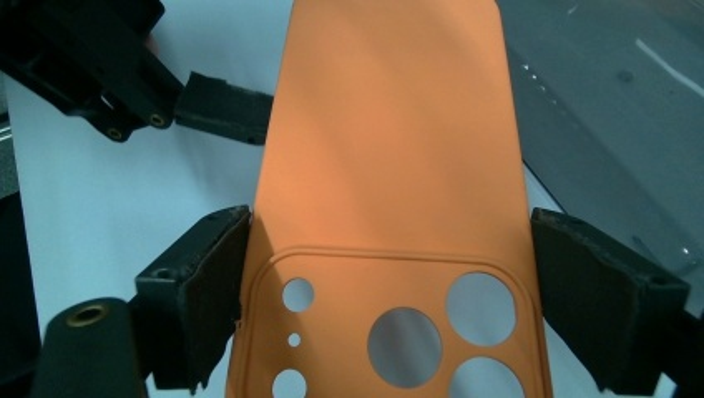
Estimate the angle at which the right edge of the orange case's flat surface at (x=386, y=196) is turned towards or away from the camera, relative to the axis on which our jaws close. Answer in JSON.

{"direction": "towards", "degrees": 2}

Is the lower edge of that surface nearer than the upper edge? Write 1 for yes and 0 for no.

1

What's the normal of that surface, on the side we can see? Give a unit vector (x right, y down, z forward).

[-0.03, -0.39, -0.92]

